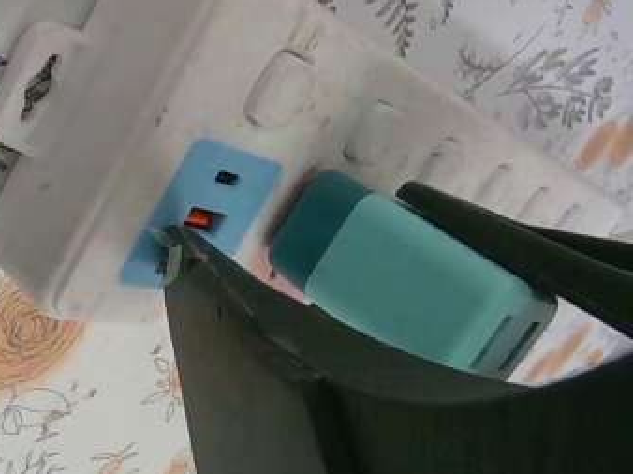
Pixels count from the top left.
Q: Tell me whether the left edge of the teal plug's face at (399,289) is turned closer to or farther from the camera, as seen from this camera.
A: Farther
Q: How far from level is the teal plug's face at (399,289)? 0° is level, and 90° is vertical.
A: 89°
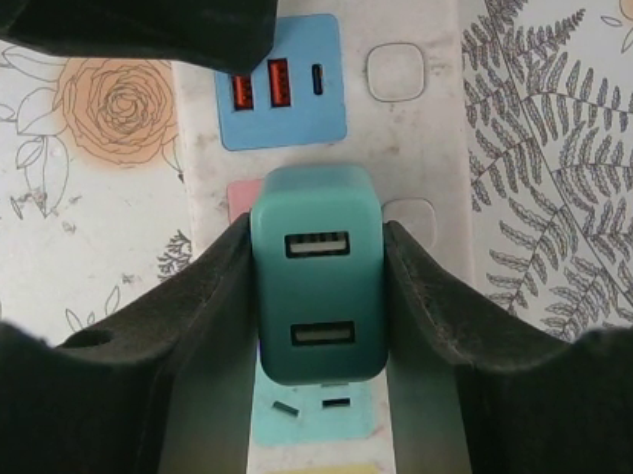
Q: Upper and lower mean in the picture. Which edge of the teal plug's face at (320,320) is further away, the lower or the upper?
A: Lower
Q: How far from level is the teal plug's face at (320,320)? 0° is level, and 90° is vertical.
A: 3°
